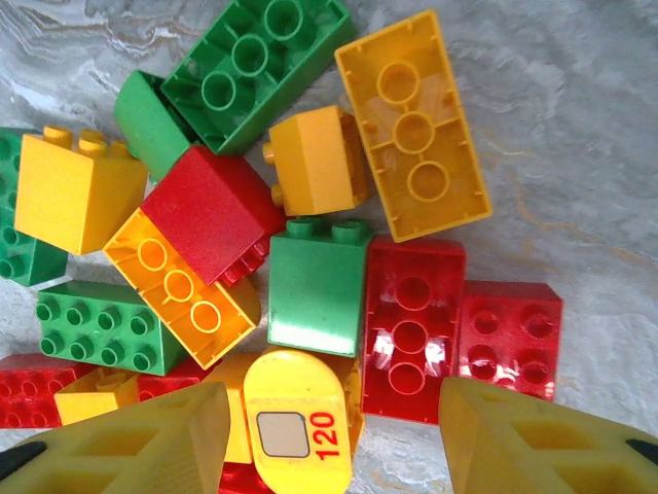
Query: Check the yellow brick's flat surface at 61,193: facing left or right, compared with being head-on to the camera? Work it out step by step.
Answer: Normal (right, down, forward): [-0.23, 0.21, -0.95]
Result: left
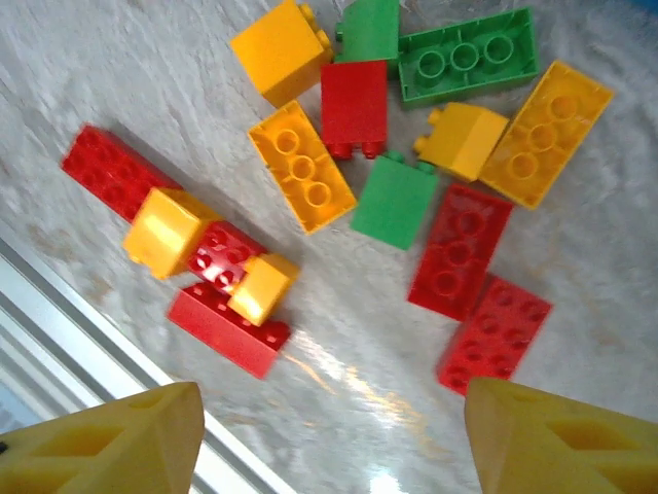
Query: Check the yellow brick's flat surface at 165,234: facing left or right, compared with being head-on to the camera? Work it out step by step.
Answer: Normal (right, down, forward): [-0.16, 0.08, -0.98]
Result: left
